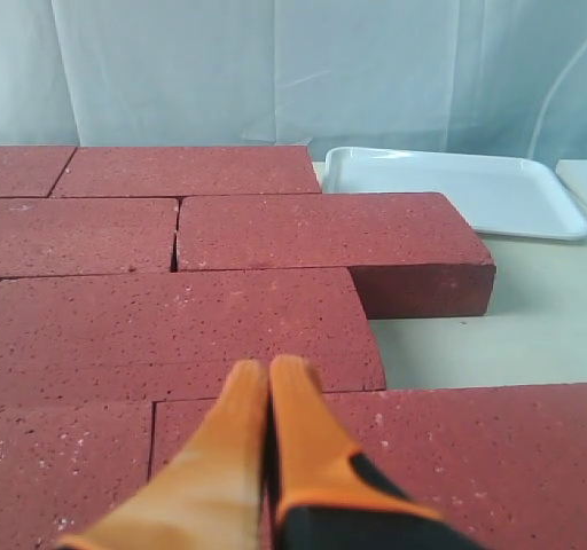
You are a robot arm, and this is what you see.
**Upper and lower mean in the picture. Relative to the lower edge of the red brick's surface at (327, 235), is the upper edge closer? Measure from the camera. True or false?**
false

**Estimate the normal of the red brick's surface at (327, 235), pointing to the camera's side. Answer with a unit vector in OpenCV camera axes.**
x=0.06, y=-0.82, z=-0.56

